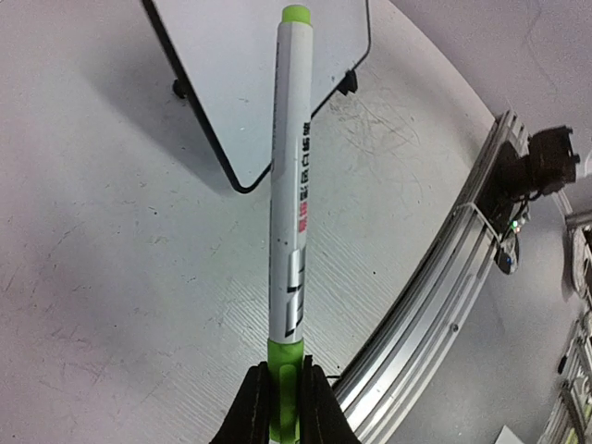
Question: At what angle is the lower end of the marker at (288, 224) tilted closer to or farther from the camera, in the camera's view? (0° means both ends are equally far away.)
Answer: 8 degrees farther from the camera

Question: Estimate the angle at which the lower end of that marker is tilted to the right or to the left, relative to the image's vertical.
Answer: 1 degree to the left

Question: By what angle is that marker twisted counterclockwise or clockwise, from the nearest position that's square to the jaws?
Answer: 2 degrees clockwise

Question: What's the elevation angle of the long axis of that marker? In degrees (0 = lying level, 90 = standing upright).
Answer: 17 degrees

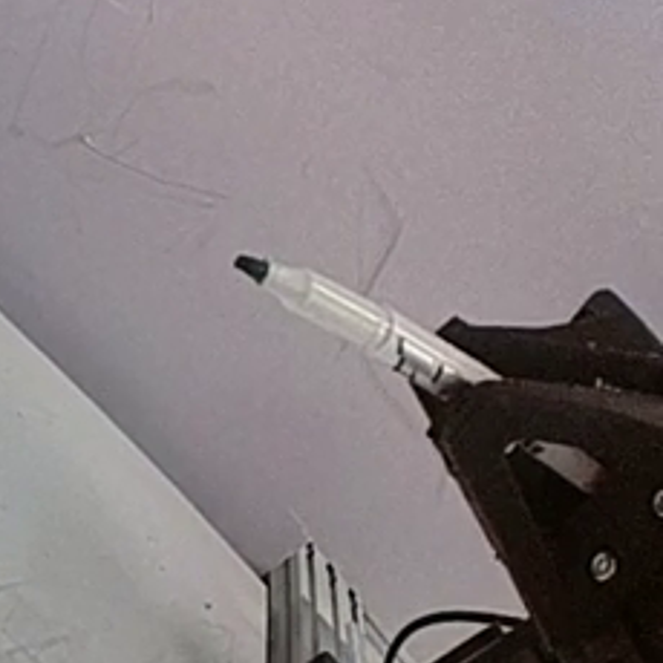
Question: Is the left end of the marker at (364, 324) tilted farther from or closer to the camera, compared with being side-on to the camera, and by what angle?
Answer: 38 degrees closer to the camera

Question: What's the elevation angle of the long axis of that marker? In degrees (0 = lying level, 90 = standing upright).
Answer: 15 degrees

